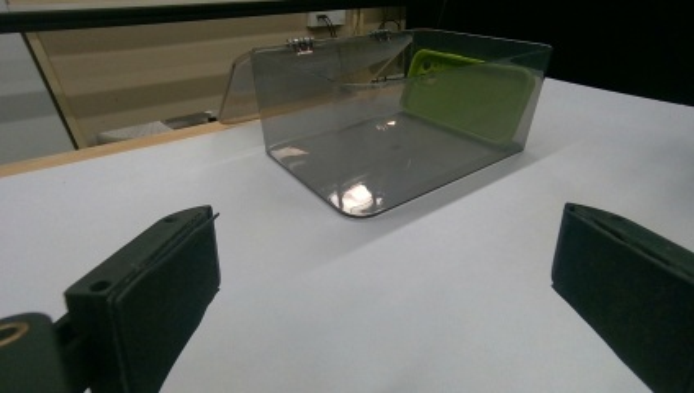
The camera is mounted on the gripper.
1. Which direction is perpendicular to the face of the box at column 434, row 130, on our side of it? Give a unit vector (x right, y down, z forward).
x=0.57, y=0.43, z=-0.70
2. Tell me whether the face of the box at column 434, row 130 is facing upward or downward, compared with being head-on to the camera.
down
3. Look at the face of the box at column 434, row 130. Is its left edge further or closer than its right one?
closer
